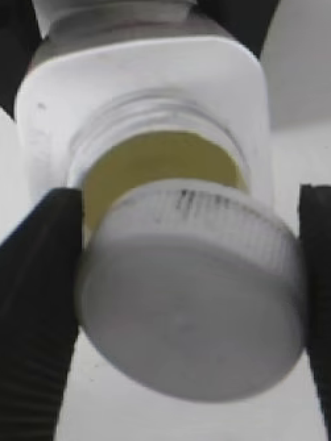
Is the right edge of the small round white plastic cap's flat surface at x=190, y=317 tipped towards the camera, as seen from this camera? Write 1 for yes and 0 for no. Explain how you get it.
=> Normal (right, down, forward): x=-0.20, y=0.51, z=-0.84
Result: 1
